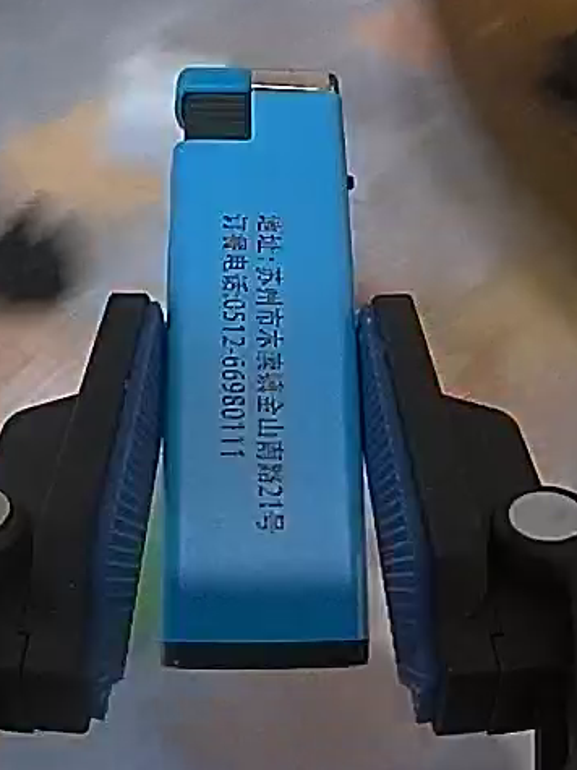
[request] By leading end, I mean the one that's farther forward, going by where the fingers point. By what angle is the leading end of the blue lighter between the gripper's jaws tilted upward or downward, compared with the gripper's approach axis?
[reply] 40 deg up.
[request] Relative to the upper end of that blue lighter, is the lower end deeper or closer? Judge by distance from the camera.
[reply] Closer.
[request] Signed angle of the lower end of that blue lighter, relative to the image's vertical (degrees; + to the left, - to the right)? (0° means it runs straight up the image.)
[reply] -1
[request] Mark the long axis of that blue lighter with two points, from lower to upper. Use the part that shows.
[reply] (x=264, y=670) and (x=256, y=65)
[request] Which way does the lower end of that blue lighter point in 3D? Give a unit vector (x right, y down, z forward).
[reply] (0.02, 0.96, -0.28)
